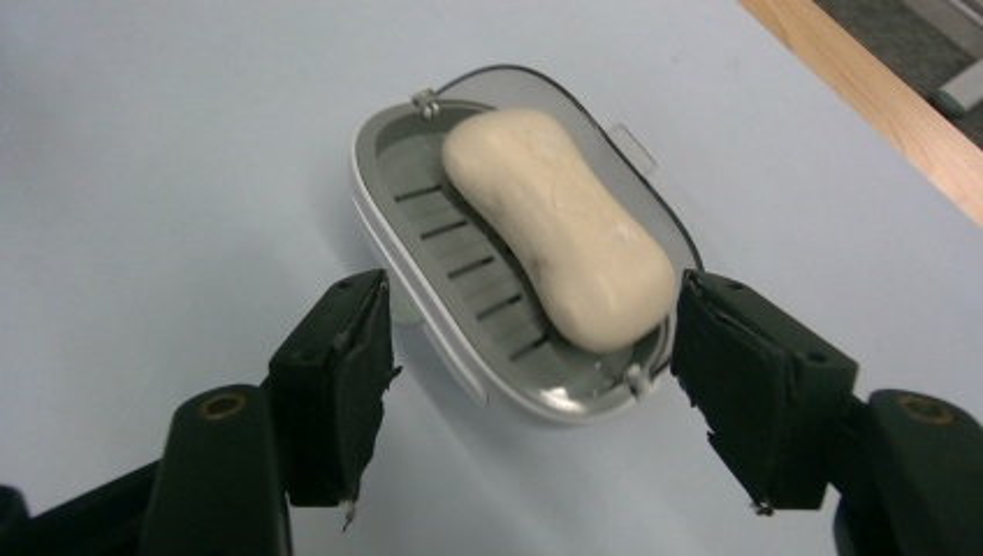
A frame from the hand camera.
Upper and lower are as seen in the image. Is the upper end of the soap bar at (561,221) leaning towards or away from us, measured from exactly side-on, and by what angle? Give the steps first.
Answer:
Ends: upper (478,108); lower (643,335)
Axis, lower to upper (right, down, forward): (-0.53, -0.81, 0.25)
Result: 16° away
